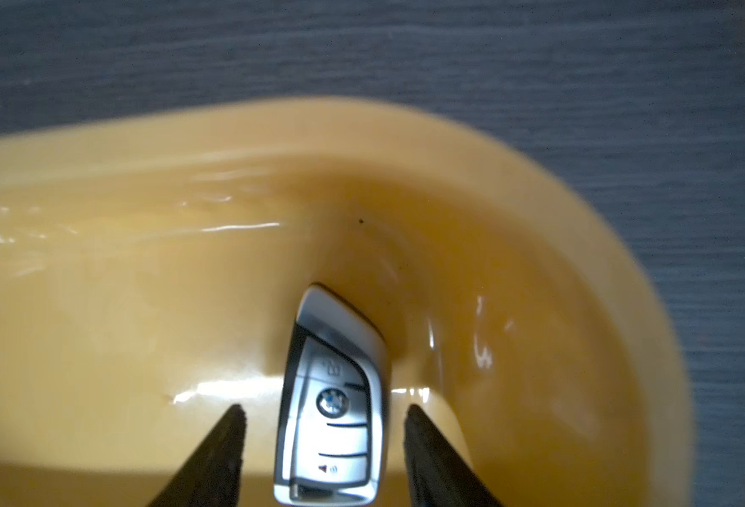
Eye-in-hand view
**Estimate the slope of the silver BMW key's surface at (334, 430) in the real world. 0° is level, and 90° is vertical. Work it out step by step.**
Normal (right, down, forward): [0.08, 0.11, -0.99]
Up: [0.04, 0.17, -0.98]
Result: 5 degrees

